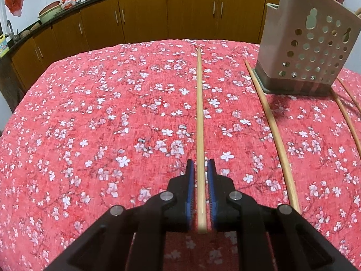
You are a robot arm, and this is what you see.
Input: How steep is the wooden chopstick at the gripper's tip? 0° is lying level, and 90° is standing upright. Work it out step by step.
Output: Ends: lower (201, 233); upper (199, 47)
Axis, upper to lower (right, down, forward): (-0.06, 0.80, -0.59)
Up: (-0.07, -0.57, -0.82)
Result: 2 degrees
